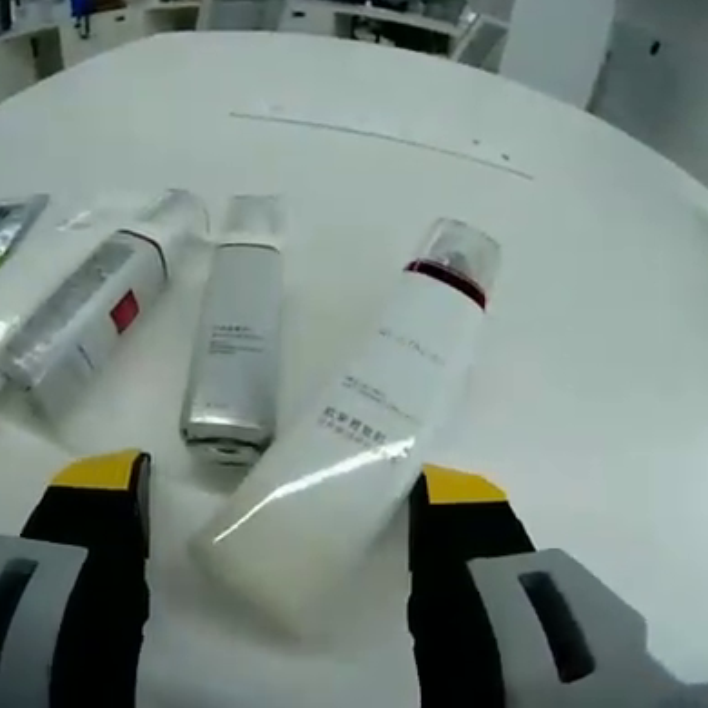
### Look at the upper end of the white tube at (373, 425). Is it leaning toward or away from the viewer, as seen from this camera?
away

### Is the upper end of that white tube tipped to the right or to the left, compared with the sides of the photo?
right

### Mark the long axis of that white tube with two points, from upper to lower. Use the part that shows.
(475, 229) and (243, 600)

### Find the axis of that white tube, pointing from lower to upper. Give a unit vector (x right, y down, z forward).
(0.48, -0.67, 0.56)

